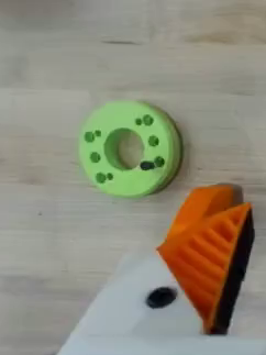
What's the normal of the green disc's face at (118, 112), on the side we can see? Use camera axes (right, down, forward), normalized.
[-0.51, 0.02, -0.86]
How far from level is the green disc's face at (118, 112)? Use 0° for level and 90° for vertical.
0°
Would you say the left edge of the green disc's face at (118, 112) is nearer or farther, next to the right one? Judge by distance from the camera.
farther
